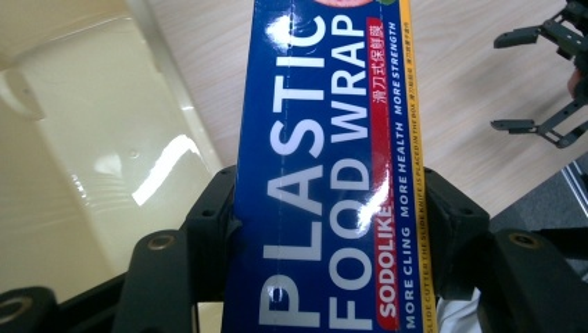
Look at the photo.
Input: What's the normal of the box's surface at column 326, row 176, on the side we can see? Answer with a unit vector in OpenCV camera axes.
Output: (0.00, -0.28, -0.96)
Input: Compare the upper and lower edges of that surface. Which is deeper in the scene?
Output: upper
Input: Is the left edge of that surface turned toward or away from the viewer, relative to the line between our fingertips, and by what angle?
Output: 0°
